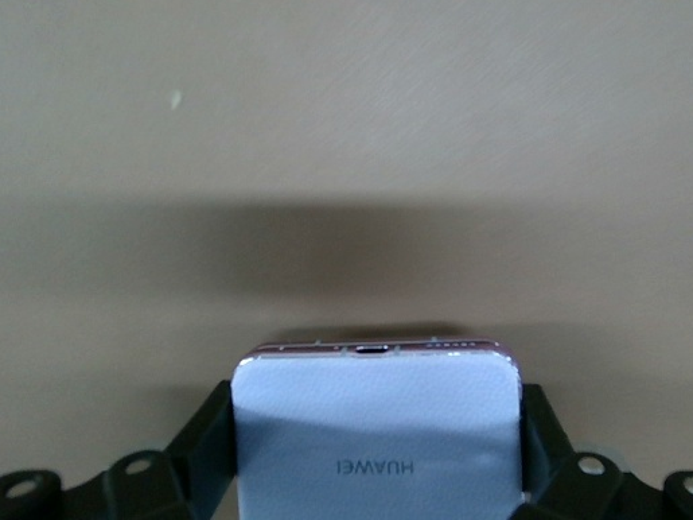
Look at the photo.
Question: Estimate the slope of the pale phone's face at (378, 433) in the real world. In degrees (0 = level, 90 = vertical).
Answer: 7°

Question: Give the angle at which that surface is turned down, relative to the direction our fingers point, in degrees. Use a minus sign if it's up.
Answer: -6

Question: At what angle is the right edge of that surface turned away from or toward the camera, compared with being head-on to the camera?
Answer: 6° toward the camera

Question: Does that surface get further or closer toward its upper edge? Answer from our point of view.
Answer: closer

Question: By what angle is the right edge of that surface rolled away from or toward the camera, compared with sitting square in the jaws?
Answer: 2° toward the camera

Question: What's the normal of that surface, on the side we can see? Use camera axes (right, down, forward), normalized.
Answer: [-0.16, 0.10, -0.98]

